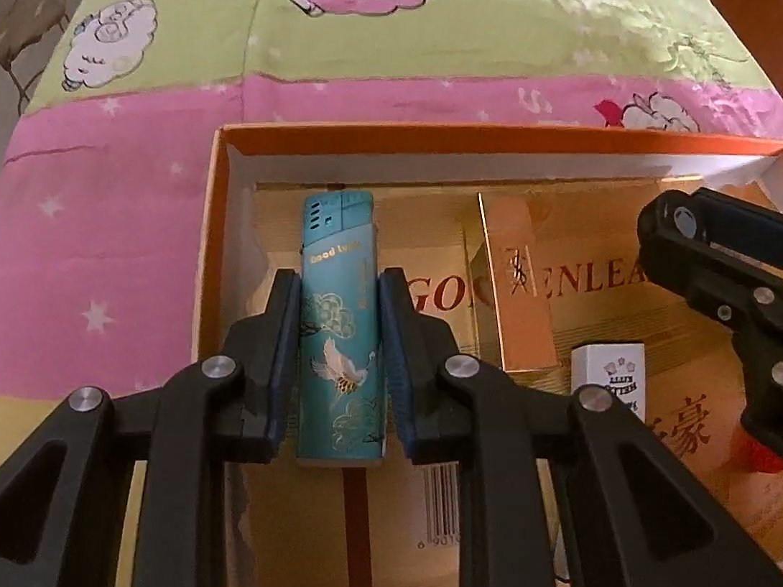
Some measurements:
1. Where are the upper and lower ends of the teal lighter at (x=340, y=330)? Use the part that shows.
(x=336, y=190) and (x=344, y=467)
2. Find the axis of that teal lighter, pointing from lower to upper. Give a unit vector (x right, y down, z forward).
x=-0.08, y=-0.94, z=0.32
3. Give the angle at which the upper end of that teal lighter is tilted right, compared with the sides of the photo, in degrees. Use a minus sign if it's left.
-2
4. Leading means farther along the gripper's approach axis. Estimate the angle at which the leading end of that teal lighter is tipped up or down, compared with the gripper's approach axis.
up by 40°
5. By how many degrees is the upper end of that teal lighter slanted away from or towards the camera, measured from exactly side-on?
away by 16°
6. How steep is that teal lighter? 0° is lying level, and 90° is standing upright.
1°
